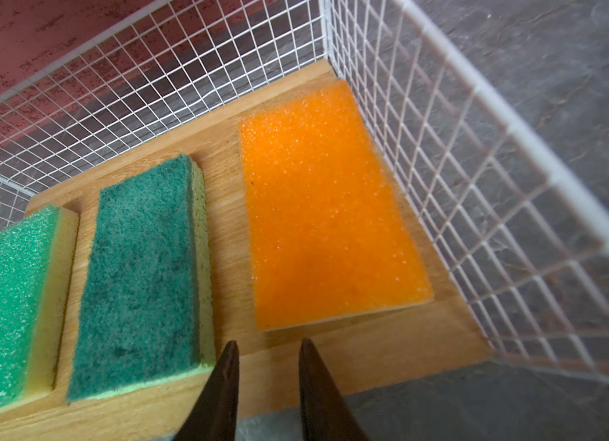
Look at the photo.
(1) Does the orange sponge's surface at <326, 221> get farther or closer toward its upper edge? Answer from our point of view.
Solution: farther
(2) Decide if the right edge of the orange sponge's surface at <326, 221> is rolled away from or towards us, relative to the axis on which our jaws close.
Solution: towards us
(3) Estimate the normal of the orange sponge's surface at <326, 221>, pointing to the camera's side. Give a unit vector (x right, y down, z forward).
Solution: (-0.17, -0.39, -0.91)
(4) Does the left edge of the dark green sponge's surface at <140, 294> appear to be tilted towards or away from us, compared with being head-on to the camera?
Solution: away from us
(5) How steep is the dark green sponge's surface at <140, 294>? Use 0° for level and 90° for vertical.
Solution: 2 deg
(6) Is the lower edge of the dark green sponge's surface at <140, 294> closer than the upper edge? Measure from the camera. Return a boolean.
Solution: true
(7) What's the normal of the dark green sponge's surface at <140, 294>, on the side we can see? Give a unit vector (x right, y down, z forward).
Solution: (-0.20, -0.41, -0.89)
